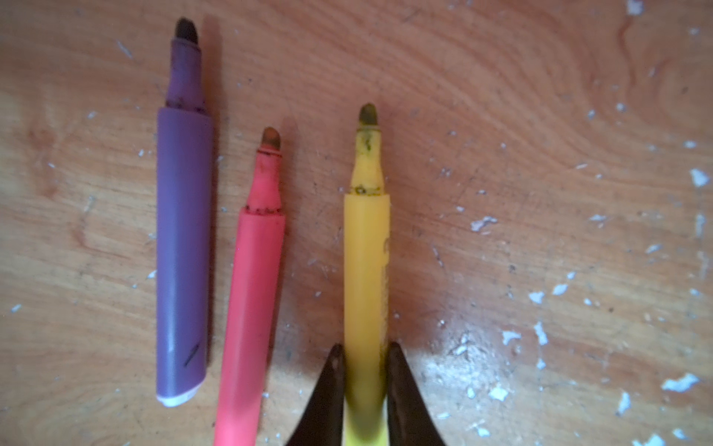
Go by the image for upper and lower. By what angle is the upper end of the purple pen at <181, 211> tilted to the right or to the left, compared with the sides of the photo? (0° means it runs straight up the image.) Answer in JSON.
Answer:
{"direction": "right", "degrees": 1}
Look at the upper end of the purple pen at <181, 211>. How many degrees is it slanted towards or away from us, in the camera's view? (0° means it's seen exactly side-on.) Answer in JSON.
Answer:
{"direction": "towards", "degrees": 13}
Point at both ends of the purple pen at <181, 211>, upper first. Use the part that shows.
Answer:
<184, 18> and <179, 404>
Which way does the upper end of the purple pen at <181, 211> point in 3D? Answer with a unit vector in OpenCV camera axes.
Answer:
x=0.11, y=-0.98, z=-0.17
